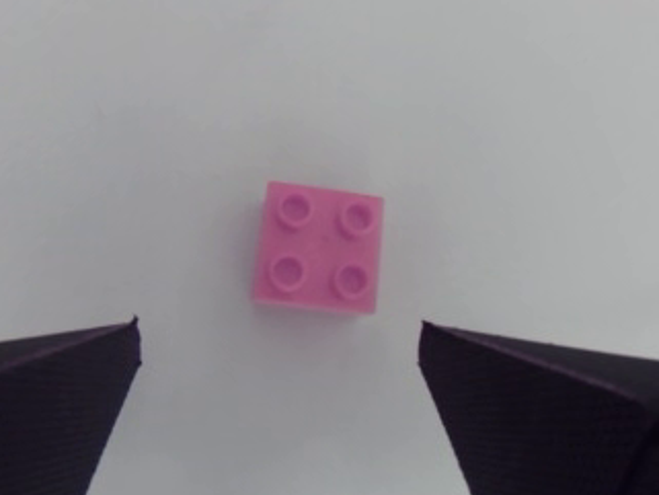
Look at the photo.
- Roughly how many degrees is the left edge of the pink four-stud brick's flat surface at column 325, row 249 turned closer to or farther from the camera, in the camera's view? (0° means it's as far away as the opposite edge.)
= 5 degrees closer
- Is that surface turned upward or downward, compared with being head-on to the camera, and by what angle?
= 6 degrees up
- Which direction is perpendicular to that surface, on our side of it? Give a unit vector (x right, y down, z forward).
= [0.10, -0.11, -0.99]
